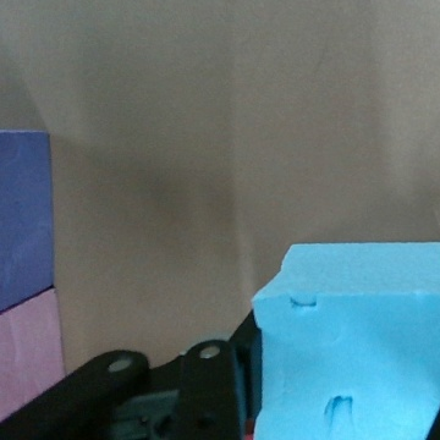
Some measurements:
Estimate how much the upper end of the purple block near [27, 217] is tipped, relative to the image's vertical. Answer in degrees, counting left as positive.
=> 2
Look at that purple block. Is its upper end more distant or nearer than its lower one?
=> Nearer.
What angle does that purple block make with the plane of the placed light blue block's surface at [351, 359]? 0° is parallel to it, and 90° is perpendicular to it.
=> 2 deg.
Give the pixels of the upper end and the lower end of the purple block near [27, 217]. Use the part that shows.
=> [24, 131] and [29, 305]
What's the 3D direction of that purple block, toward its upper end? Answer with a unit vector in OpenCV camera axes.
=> [-0.03, -0.98, -0.18]
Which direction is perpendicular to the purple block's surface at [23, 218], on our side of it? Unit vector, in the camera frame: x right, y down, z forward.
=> [0.95, 0.02, -0.31]
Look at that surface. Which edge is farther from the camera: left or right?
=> The right edge.
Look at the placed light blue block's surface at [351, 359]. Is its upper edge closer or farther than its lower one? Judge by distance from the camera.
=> Closer.
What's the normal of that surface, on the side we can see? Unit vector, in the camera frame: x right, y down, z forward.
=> [-0.34, 0.14, -0.93]
